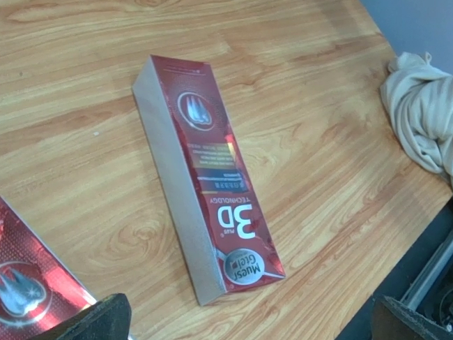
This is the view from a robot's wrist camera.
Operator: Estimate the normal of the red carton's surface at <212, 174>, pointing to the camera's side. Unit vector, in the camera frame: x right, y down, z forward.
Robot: (0.52, -0.48, -0.71)
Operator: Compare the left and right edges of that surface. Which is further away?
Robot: right
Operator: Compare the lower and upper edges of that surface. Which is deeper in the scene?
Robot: upper
